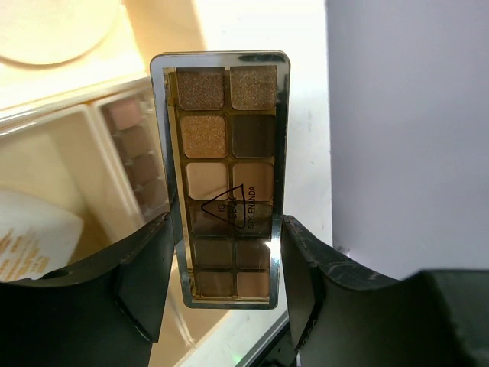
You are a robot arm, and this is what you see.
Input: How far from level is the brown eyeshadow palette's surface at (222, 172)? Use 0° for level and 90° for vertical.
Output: 49°
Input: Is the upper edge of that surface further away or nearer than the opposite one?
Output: Nearer
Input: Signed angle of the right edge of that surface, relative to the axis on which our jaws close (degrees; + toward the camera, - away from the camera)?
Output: 0
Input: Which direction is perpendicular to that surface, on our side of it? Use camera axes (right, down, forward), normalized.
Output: [0.00, 0.43, -0.91]
